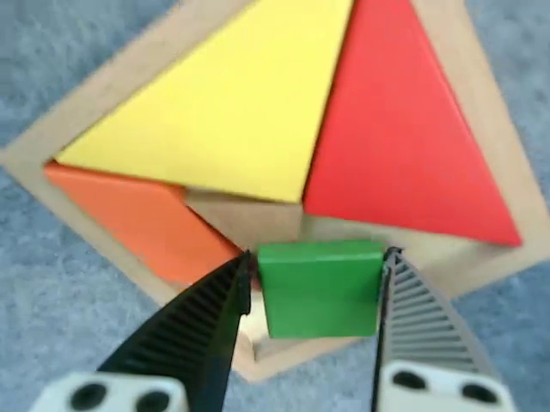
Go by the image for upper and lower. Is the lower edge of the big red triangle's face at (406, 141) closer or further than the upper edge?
further
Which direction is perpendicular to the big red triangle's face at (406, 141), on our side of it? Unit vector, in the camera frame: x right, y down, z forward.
(-0.01, 0.49, -0.87)
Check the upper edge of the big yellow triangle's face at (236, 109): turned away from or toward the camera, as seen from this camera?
toward
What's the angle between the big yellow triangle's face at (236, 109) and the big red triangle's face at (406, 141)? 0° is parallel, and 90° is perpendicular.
1°
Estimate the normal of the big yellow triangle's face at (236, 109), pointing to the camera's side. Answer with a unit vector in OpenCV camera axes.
(-0.03, 0.50, -0.87)
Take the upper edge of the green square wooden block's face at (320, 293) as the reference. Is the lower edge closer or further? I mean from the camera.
further
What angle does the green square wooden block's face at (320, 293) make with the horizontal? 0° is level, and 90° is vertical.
0°
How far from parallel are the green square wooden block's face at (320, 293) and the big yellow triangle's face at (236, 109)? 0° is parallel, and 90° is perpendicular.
1°
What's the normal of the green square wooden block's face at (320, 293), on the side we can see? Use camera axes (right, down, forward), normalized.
(-0.02, 0.52, -0.86)
